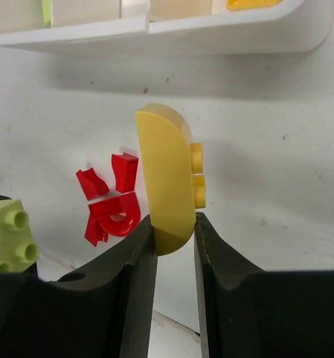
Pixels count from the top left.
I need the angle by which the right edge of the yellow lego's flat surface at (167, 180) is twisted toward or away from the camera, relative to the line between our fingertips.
3 deg toward
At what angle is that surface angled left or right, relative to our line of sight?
7 deg left
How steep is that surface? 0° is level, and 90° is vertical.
33 deg
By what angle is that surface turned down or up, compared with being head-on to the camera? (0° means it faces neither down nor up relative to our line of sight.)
21 deg down
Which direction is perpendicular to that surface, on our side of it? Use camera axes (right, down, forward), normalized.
x=-0.11, y=0.35, z=-0.93
